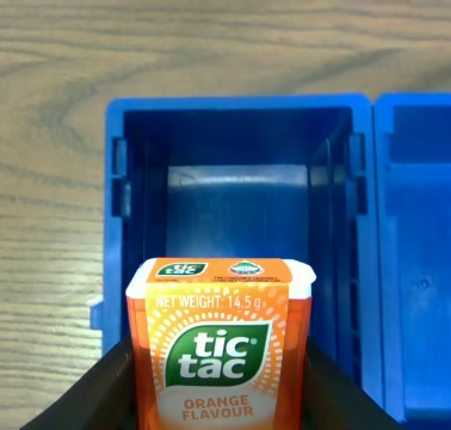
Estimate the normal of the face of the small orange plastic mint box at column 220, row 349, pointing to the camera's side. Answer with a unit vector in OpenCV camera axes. (0.00, 0.23, -0.97)
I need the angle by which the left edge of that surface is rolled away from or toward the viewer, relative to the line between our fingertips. 2° toward
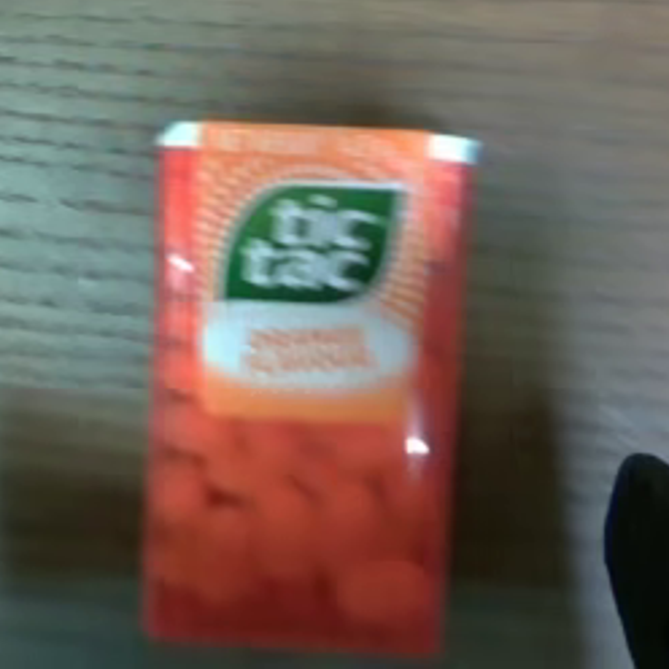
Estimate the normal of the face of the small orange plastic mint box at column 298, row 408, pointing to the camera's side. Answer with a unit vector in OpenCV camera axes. (0.06, 0.16, -0.99)
